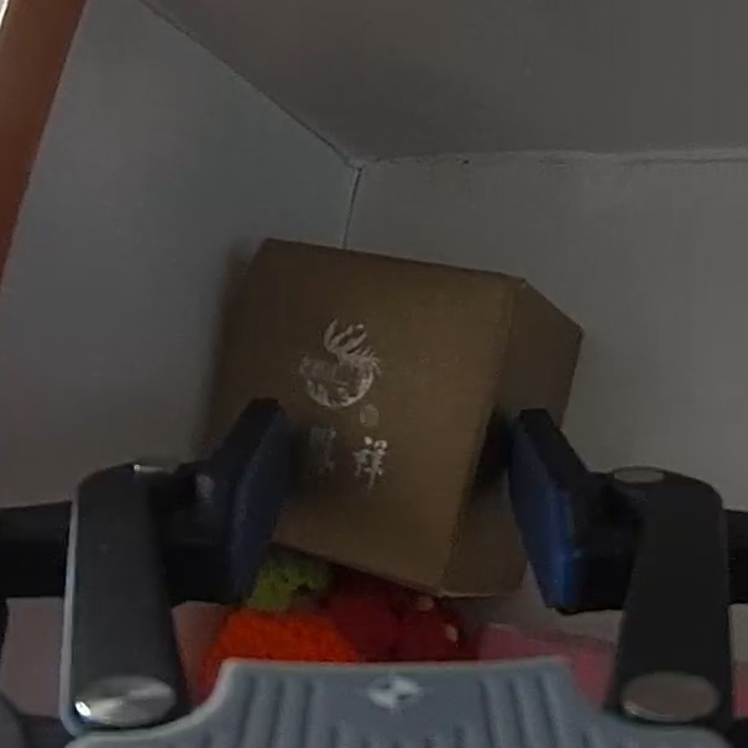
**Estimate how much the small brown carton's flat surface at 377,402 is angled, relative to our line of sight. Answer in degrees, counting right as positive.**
-29

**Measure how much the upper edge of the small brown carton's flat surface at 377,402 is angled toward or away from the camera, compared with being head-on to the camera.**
11° away from the camera

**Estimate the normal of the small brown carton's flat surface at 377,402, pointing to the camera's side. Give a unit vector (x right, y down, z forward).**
x=-0.48, y=-0.19, z=-0.86

